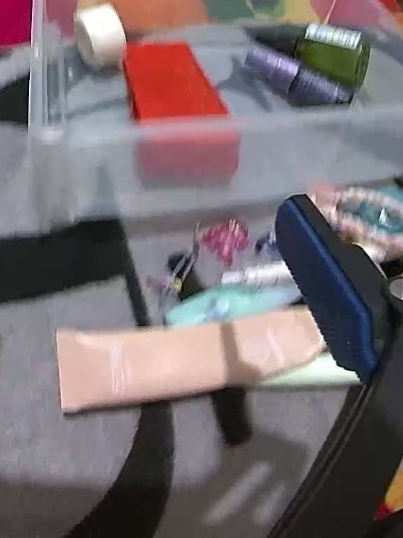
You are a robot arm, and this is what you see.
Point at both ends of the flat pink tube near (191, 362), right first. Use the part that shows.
(322, 330) and (57, 376)
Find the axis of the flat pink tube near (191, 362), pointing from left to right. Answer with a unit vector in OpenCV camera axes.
(0.92, -0.10, 0.38)
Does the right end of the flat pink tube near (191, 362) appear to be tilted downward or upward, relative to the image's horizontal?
upward
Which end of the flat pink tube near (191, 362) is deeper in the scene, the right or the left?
the right end
